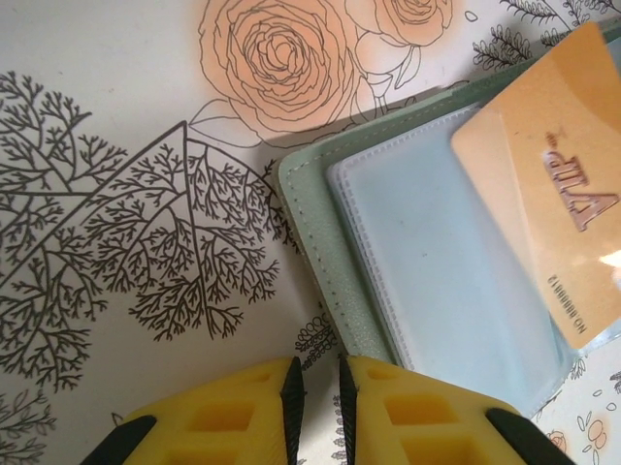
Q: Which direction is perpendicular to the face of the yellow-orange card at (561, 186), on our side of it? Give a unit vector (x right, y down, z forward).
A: [0.24, 0.16, -0.96]
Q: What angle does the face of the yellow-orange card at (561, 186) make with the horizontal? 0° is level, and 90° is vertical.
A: 10 degrees
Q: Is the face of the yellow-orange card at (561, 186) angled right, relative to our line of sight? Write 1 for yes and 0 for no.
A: 1
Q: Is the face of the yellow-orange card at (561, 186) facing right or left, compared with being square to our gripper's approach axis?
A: right
